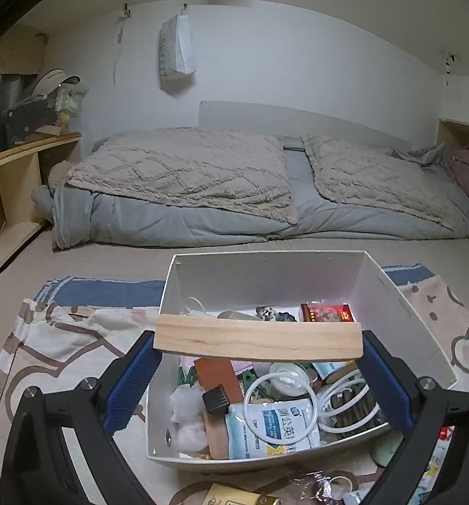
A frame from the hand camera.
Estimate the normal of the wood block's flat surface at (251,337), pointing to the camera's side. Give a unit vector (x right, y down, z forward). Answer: x=-0.10, y=-0.58, z=-0.81
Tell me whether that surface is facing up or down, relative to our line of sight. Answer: Up
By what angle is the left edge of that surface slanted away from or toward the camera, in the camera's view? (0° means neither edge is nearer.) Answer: Away by 2°
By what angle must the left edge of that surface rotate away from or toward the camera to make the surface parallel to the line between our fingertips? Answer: Turn it toward the camera by 2°
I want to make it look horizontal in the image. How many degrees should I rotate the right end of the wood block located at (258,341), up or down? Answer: Turn it up by 2°
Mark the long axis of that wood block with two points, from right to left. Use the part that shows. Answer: (362,341) and (154,332)
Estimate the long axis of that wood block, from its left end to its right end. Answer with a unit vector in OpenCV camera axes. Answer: x=0.99, y=0.03, z=-0.13
